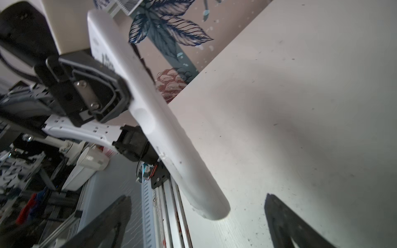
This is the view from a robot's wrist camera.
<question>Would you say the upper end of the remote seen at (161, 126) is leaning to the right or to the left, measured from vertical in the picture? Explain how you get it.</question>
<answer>Ends: upper (89, 10); lower (220, 221)
Result: left</answer>
